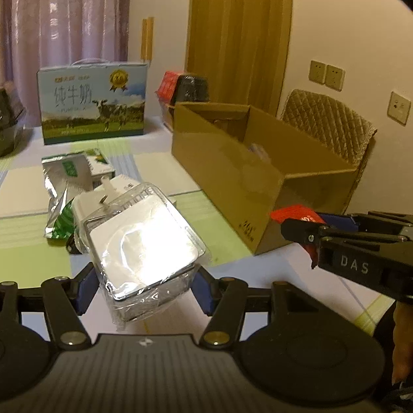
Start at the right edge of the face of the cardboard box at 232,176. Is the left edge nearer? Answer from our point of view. No.
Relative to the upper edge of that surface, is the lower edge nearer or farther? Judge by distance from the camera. Farther.
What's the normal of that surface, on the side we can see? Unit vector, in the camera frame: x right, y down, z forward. x=-0.87, y=0.16, z=-0.46
